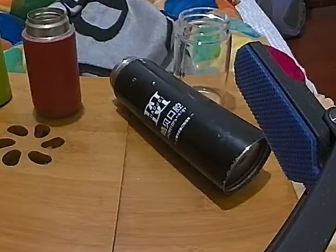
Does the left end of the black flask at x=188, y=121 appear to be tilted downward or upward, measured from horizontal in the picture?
Up
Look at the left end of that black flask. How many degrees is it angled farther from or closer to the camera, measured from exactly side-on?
Farther by 37 degrees
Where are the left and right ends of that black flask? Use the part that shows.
x=118, y=65 and x=259, y=172
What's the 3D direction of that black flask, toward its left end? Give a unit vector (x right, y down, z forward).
(-0.60, -0.54, 0.59)
